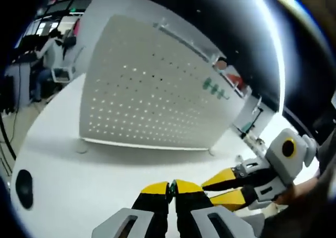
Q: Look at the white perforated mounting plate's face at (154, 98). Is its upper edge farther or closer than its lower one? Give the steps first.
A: Normal (right, down, forward): (0.38, 0.57, -0.73)
Result: closer
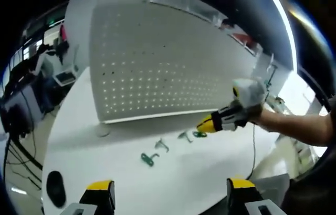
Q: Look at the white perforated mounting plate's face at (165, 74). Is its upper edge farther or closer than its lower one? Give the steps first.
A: Normal (right, down, forward): (0.39, 0.60, -0.70)
Result: closer
